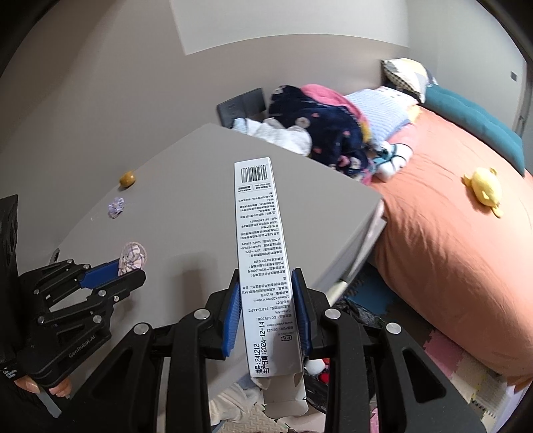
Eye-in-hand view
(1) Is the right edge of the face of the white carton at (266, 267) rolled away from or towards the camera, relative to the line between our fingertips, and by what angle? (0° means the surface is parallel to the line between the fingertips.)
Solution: 4 degrees towards
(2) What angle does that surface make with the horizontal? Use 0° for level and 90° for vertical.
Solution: 10 degrees
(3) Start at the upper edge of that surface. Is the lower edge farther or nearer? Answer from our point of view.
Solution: nearer
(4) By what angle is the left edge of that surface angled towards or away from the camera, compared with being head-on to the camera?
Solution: 5 degrees away
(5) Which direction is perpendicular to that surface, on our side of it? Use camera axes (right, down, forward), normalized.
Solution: [-0.08, -0.51, -0.86]
